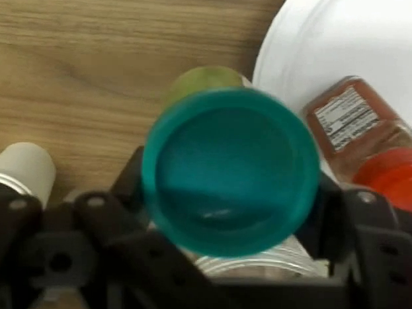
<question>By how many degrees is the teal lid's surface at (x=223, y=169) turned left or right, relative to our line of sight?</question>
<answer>Right by 7°.</answer>
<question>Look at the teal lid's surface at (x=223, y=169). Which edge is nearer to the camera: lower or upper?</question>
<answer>Upper.</answer>
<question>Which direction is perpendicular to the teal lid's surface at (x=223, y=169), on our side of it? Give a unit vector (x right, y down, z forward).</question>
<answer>x=0.08, y=0.27, z=-0.96</answer>
